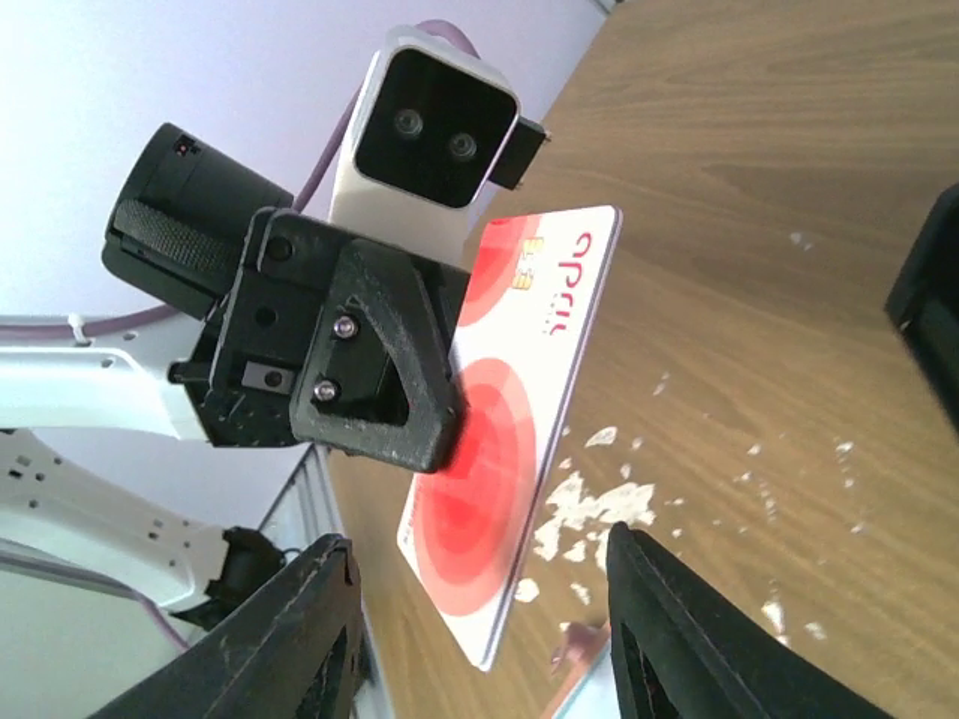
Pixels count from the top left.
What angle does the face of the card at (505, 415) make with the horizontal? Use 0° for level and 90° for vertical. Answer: 14 degrees.
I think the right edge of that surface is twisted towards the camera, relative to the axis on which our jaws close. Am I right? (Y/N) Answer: Y
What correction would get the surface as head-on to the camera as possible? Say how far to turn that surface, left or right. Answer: Turn it 59 degrees right.
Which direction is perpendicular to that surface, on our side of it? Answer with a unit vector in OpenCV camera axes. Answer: [-0.86, -0.22, -0.45]
